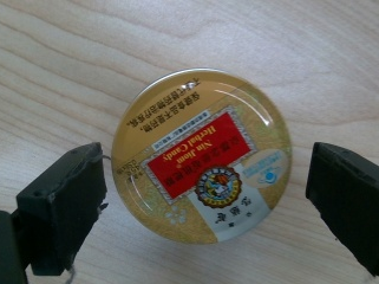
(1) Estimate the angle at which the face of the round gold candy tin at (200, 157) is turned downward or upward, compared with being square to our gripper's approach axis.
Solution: 5 degrees up
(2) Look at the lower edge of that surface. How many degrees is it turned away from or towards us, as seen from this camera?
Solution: 17 degrees away
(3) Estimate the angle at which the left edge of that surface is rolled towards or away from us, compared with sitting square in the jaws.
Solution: 1 degree towards
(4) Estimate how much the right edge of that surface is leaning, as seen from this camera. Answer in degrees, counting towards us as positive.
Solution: -5
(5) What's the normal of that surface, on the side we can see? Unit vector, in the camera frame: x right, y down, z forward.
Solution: (0.04, 0.23, -0.97)
